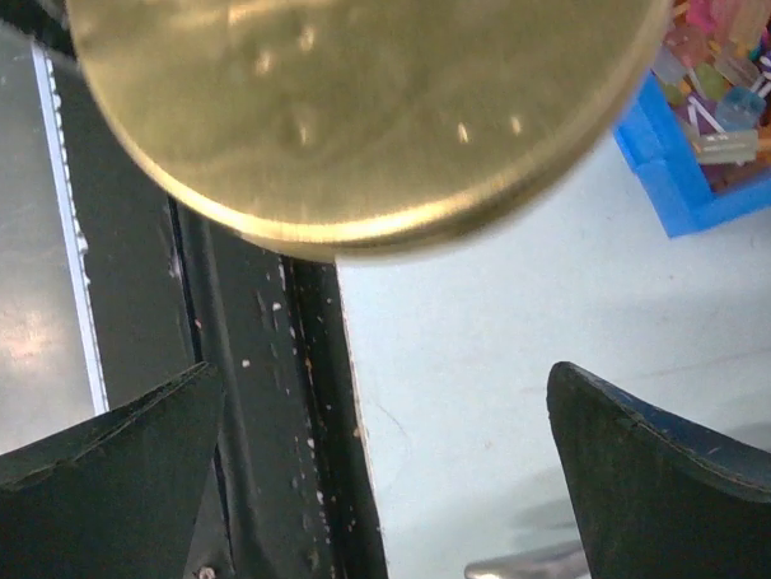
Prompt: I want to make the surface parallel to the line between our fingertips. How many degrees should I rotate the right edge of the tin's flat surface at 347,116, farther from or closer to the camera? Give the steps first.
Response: Normal (right, down, forward): x=-0.22, y=0.05, z=-0.97
Line between the fingertips: x=1.00, y=-0.01, z=-0.01
Result: turn it farther from the camera by 12 degrees

